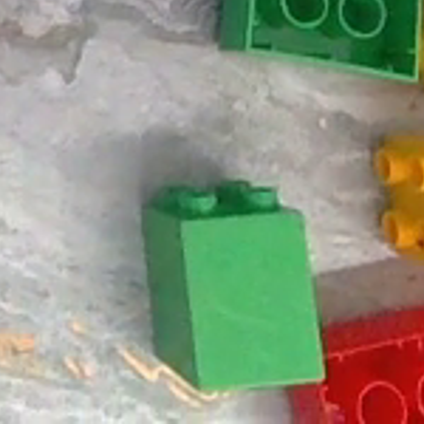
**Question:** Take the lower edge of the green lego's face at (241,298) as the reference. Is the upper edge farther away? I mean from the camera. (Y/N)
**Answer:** N

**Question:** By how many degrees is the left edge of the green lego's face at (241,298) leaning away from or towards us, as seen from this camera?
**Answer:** 19° towards us.

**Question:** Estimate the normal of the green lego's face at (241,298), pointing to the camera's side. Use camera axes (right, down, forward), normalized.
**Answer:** [0.30, 0.10, -0.95]

